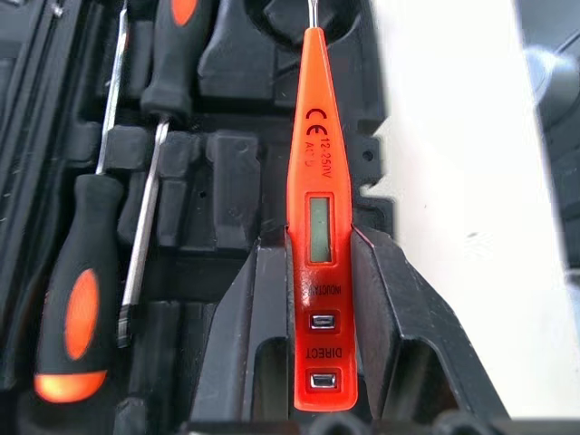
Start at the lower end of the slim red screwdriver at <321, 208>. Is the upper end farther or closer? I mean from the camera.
farther

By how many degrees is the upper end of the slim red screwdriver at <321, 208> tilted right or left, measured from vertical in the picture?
2 degrees left

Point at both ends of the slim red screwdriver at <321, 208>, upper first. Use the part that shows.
<313, 0> and <328, 410>

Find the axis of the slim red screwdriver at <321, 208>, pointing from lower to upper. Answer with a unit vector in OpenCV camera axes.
[-0.02, -0.99, 0.15]

